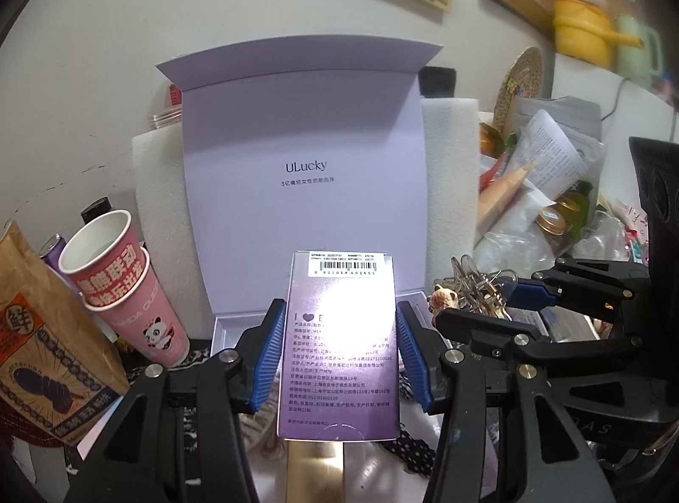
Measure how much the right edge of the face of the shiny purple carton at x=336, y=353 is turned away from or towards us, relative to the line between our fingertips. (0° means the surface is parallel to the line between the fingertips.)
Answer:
2° away
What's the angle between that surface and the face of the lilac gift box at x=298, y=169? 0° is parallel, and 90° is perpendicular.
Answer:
49°
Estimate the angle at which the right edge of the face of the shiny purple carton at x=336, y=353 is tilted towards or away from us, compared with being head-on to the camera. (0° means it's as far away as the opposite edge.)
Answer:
2° away
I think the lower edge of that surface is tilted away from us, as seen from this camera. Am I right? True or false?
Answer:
false
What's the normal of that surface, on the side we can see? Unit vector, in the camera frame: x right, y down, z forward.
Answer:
x=0.05, y=-0.53, z=-0.85
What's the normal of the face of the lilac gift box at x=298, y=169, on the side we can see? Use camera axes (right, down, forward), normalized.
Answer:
x=0.15, y=0.28, z=-0.95
